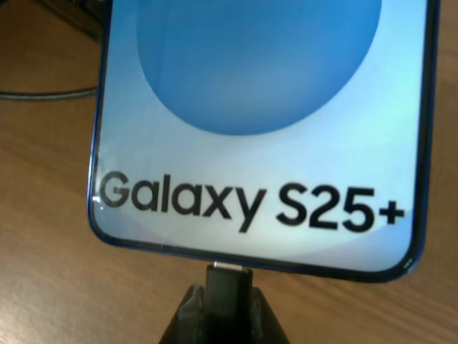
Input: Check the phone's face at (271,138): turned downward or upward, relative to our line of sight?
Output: Upward.
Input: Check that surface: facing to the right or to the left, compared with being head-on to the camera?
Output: To the left.
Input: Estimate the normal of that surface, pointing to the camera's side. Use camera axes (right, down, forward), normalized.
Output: (-0.27, -0.10, -0.96)
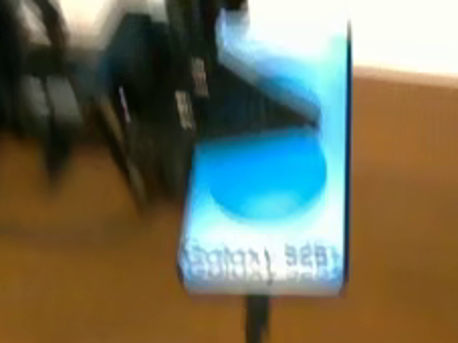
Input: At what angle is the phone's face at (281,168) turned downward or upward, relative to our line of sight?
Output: 35 degrees upward.
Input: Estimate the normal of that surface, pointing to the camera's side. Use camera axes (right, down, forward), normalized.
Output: (-0.14, -0.57, -0.81)
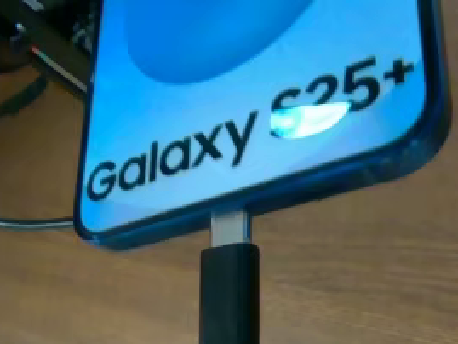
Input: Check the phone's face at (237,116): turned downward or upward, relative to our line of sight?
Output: Upward.
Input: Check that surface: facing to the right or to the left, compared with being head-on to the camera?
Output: To the left.
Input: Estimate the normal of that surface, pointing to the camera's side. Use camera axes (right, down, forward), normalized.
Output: (-0.53, -0.43, -0.73)
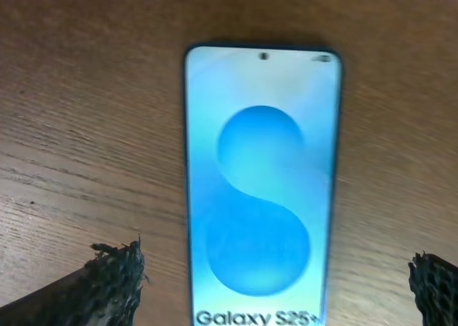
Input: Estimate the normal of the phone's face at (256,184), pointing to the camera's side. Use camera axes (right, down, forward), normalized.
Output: (-0.12, 0.20, -0.97)
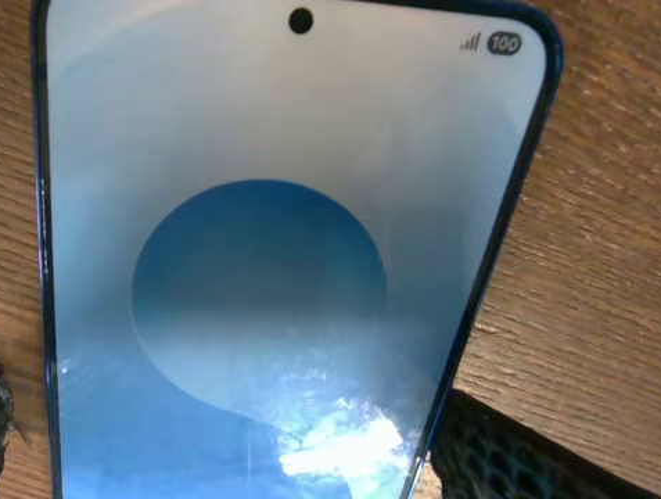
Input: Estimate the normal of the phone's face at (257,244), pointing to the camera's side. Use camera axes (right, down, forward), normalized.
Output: (0.20, 0.34, -0.92)
